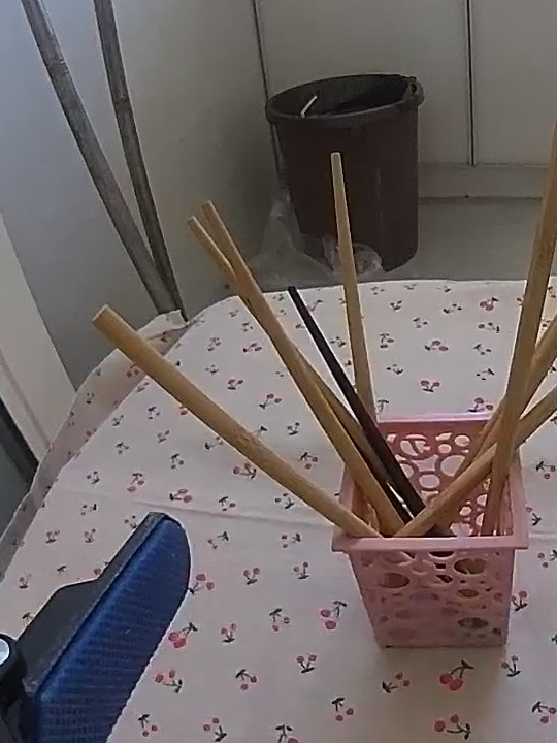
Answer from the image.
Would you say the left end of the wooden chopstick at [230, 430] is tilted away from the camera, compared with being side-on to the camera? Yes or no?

no

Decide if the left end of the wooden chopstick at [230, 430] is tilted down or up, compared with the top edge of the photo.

up

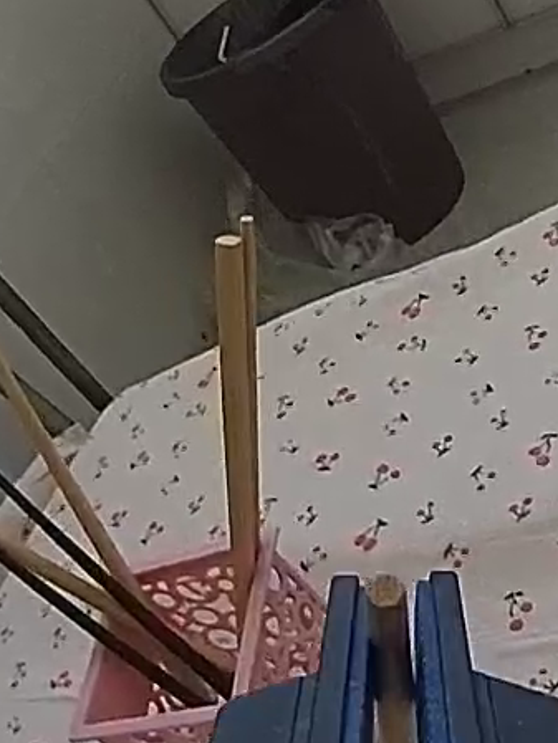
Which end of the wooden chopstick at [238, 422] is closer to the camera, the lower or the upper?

the upper end

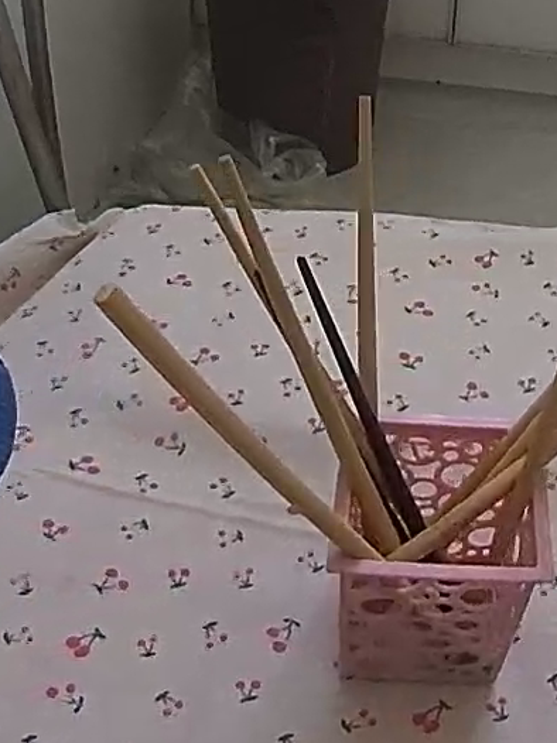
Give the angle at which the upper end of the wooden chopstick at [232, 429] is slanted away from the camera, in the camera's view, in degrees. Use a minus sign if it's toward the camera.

-36

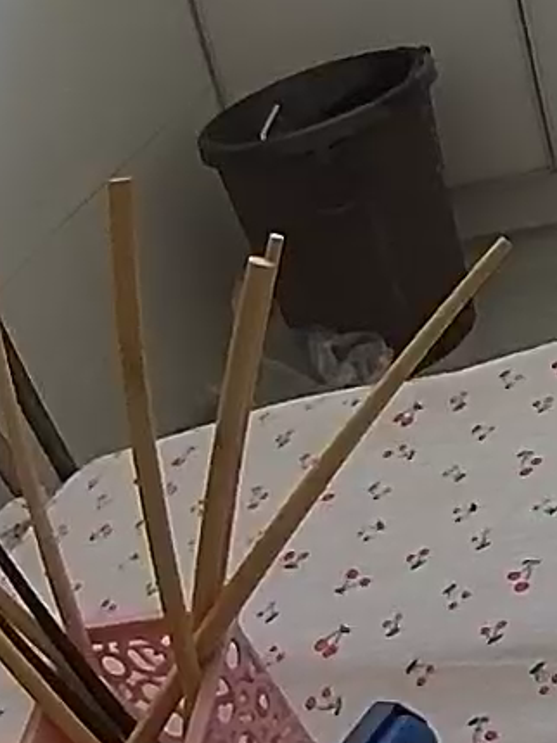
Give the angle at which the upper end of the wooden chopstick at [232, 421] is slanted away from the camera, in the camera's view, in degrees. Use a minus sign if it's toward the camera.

-24

